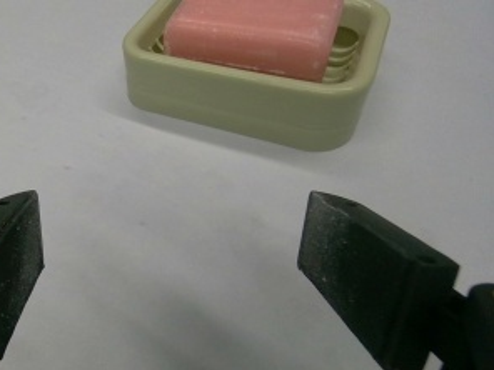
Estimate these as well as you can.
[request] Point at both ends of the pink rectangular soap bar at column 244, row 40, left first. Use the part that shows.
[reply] column 164, row 32 and column 331, row 50
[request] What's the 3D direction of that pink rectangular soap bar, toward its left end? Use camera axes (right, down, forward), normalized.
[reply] [-0.97, -0.24, 0.07]
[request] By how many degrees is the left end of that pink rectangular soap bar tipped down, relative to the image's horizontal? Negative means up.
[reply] -6
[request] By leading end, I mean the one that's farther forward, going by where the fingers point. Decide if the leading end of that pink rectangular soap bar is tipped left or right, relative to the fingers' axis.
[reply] left
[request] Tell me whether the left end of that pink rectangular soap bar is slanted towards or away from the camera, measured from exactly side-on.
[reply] away
